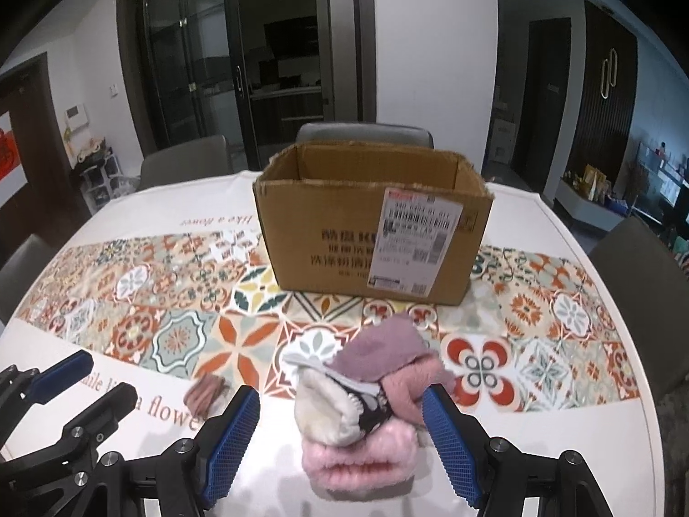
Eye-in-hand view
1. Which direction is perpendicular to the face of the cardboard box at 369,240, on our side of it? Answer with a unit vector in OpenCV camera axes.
x=-0.15, y=0.63, z=-0.76
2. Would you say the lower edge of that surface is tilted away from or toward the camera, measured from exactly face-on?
away
